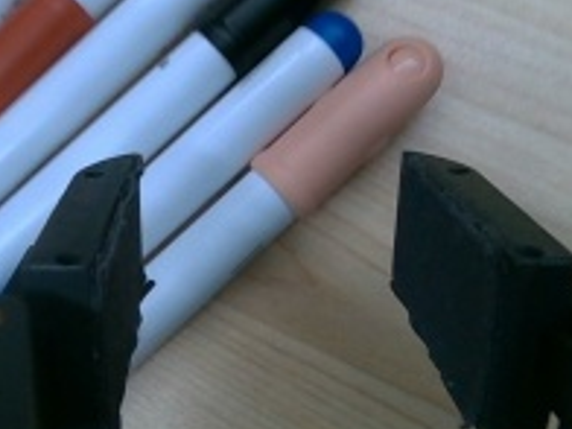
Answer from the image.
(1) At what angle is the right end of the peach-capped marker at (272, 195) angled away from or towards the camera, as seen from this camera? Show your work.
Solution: Ends: right (431, 46); left (114, 342)
Axis, left to right (right, down, forward): (0.73, -0.68, 0.04)
Result: Away by 3 degrees.
